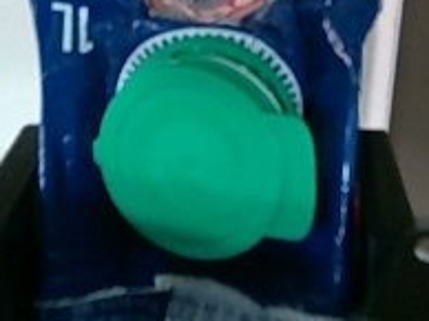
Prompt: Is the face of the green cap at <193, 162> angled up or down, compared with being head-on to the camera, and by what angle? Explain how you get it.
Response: Normal (right, down, forward): [-0.19, 0.44, -0.88]
Result: down by 27°

